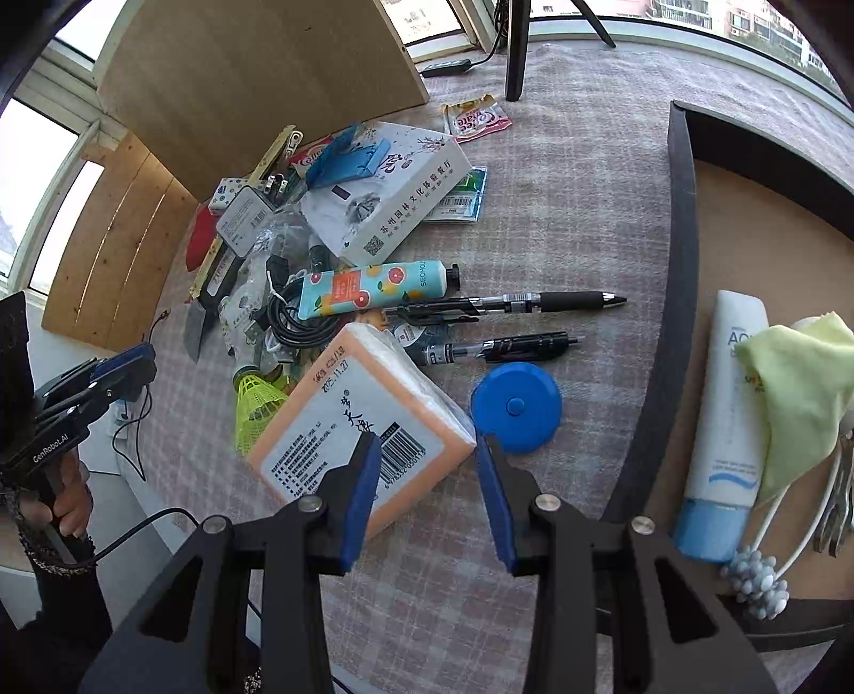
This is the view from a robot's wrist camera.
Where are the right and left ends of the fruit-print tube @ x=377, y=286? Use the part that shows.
x=459, y=276 and x=295, y=300
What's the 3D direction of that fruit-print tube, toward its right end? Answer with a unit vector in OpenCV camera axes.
x=0.97, y=-0.07, z=-0.22
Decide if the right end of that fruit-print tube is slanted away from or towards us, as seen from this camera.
towards
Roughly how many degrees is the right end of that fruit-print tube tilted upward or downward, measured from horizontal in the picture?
8° up
